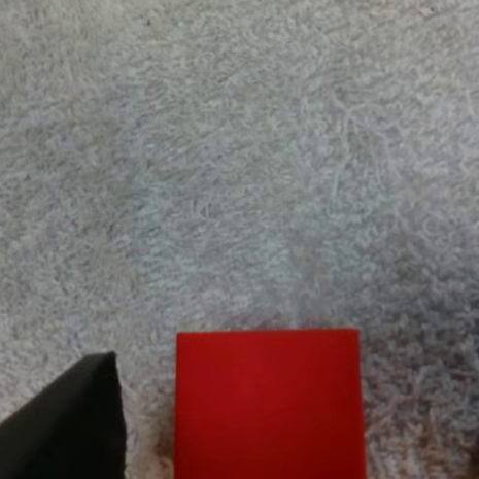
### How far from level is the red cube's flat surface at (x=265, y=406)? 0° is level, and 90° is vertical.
5 degrees

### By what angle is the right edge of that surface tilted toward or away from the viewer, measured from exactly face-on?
toward by 4 degrees

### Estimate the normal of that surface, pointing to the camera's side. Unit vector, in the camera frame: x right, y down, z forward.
[-0.10, -0.31, -0.95]

